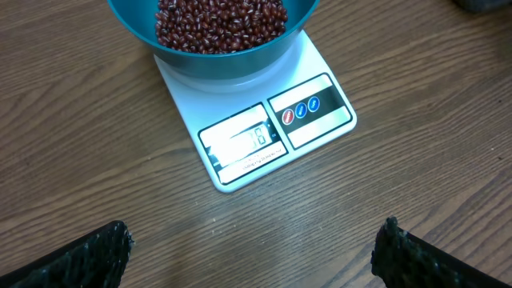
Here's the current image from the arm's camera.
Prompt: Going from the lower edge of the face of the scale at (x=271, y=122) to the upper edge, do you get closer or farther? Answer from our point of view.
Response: Farther.

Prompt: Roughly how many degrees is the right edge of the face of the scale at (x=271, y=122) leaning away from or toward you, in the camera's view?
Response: Away from me by 7 degrees.

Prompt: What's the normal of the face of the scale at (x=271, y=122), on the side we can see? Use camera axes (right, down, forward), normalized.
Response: [0.05, -0.20, -0.98]

